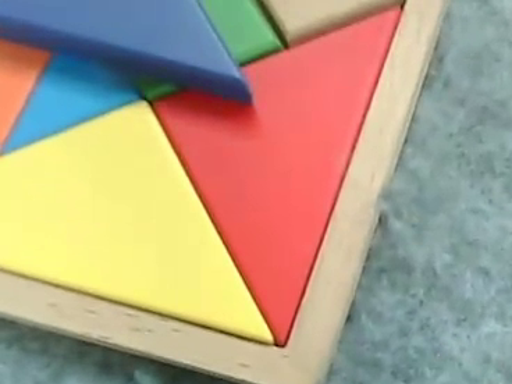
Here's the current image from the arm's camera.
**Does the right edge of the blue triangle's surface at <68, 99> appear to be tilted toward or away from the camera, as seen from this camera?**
Toward the camera

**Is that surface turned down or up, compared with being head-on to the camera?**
Up

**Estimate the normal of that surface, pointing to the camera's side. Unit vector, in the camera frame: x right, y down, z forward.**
x=-0.18, y=-0.45, z=-0.87

